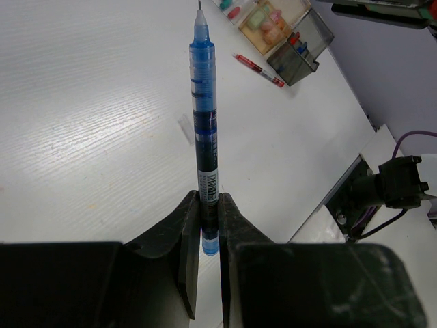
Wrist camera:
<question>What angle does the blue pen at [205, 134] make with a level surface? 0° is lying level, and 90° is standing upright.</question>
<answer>38 degrees</answer>
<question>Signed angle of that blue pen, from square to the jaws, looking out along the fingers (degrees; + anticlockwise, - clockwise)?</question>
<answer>0</answer>
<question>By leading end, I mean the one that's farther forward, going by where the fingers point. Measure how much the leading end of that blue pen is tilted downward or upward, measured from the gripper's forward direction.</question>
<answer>Up by 68 degrees</answer>
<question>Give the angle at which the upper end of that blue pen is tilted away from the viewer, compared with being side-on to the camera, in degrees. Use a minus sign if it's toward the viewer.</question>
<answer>-27</answer>
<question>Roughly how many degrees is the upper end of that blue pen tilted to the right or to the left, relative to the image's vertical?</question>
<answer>Left by 3 degrees</answer>
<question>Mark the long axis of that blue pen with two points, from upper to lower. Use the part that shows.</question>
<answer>[199, 1] and [211, 255]</answer>
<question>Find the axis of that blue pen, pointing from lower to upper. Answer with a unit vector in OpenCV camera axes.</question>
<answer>[-0.02, -0.88, -0.48]</answer>
